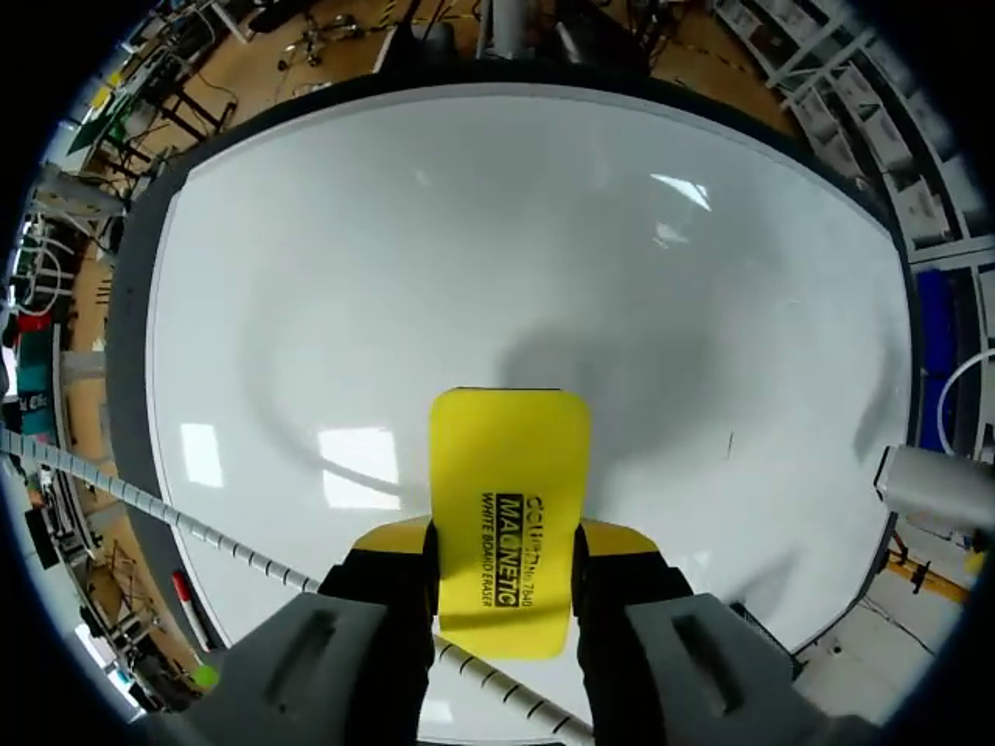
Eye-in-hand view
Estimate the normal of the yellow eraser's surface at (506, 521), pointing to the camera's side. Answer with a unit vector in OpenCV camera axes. (-0.05, -0.06, -1.00)
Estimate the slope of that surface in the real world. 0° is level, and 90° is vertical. 5°
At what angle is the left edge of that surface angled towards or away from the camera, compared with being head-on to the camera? away by 1°
